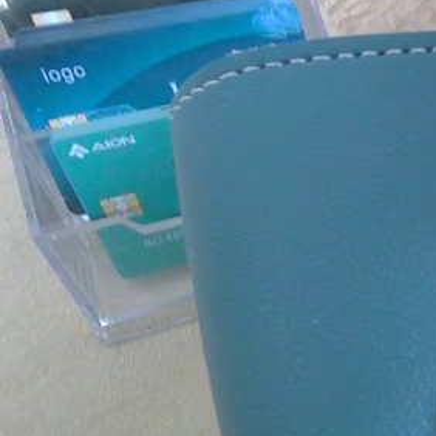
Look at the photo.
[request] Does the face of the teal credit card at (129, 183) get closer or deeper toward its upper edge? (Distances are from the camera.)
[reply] closer
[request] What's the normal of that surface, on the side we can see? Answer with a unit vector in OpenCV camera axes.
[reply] [0.07, 0.47, -0.88]
